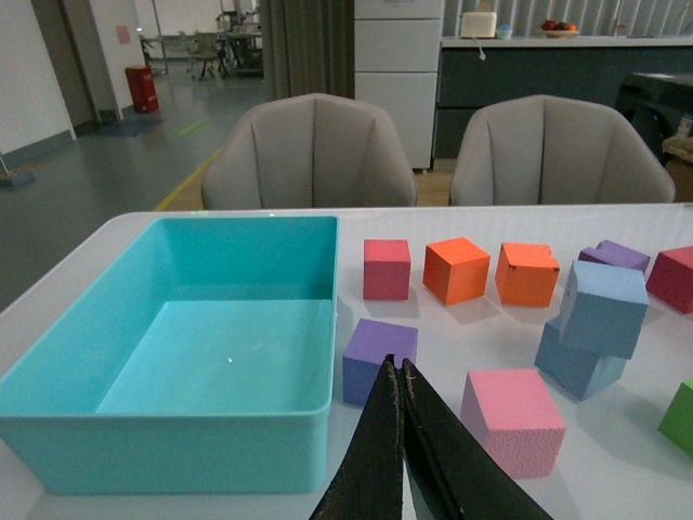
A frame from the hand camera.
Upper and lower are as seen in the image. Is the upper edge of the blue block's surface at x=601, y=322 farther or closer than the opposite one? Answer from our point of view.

Closer.

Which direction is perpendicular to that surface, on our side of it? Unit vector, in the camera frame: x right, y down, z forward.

x=-0.43, y=0.41, z=-0.80

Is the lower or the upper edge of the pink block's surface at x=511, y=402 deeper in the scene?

The upper edge.

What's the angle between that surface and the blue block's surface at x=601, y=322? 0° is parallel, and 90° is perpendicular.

88 deg.

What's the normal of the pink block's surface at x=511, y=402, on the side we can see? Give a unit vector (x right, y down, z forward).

x=-0.01, y=-0.87, z=-0.49

